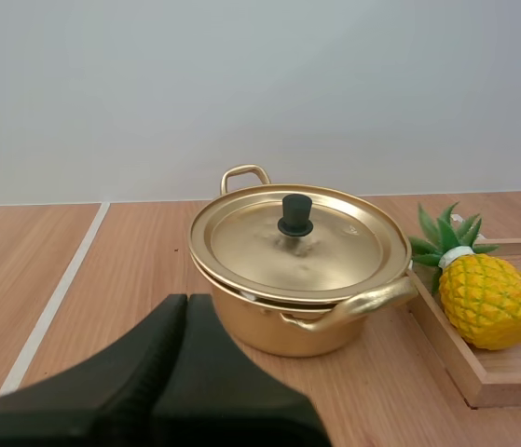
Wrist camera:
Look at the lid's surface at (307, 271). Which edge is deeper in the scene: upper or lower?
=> Upper
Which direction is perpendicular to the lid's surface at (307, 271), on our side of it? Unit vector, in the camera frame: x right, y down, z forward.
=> x=0.03, y=-0.87, z=-0.49
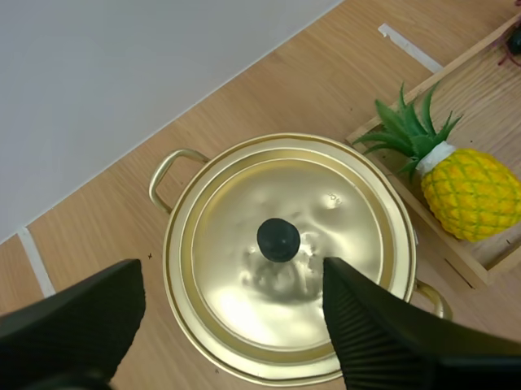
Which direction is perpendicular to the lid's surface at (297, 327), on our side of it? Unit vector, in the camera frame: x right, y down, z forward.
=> x=-0.19, y=-0.32, z=-0.93
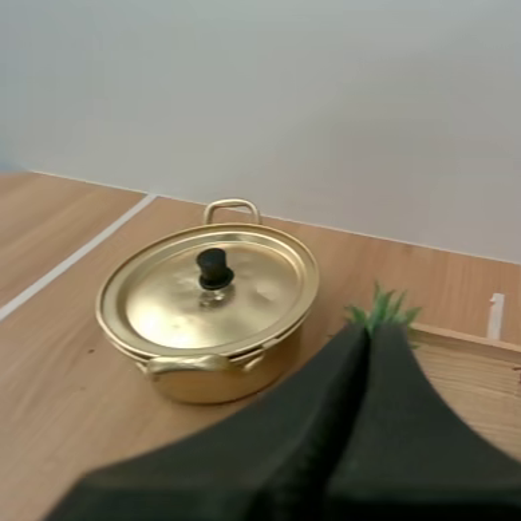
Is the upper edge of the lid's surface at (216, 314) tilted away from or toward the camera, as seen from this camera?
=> Away
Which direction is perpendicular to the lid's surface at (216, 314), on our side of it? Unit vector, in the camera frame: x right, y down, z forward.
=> x=-0.09, y=-0.79, z=-0.60
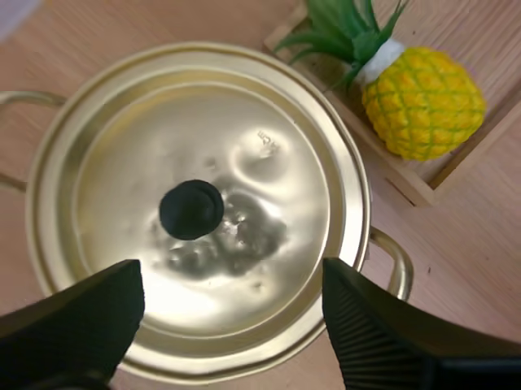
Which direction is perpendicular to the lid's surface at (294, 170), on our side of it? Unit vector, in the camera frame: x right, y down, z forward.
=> x=-0.01, y=-0.02, z=-1.00
